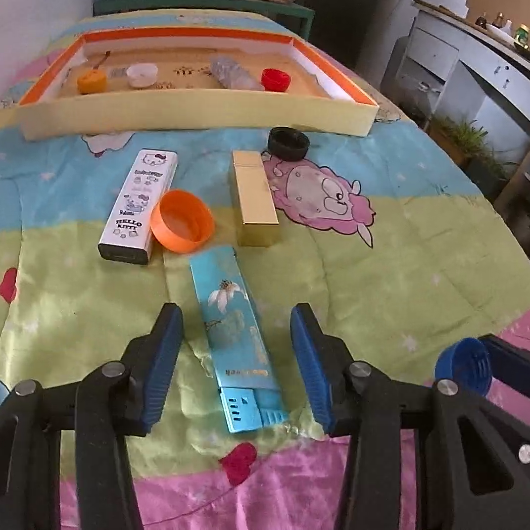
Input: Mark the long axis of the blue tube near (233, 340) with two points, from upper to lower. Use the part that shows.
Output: (210, 248) and (258, 430)
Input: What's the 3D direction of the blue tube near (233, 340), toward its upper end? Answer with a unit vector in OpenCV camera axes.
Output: [-0.29, -0.82, 0.50]
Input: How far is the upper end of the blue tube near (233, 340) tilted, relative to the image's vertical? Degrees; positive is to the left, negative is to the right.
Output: 15
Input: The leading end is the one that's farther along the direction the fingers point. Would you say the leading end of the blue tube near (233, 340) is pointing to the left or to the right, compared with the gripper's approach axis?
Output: left
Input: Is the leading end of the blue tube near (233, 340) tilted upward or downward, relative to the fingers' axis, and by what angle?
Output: 36° up
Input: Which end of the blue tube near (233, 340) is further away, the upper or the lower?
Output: upper
